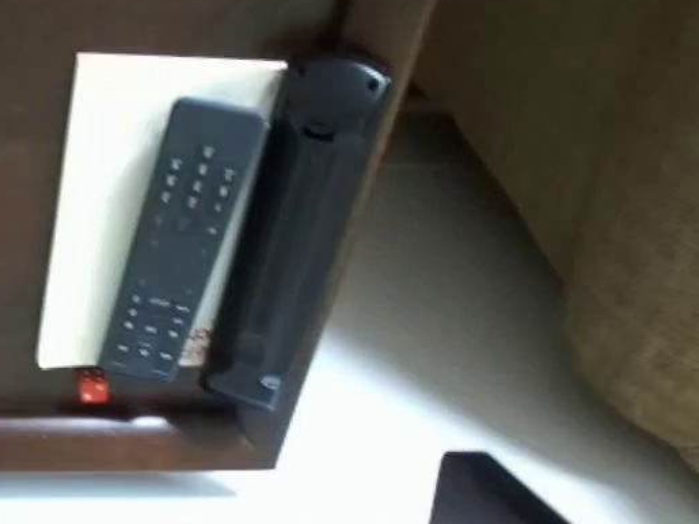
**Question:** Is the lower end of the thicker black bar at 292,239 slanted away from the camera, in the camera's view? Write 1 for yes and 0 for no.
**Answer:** 1

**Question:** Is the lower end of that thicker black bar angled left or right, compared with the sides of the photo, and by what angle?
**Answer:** 17° left

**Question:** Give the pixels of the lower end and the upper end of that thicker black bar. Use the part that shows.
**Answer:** 240,408 and 349,56

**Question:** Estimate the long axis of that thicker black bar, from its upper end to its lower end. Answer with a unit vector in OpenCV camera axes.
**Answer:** [-0.27, 0.84, 0.47]

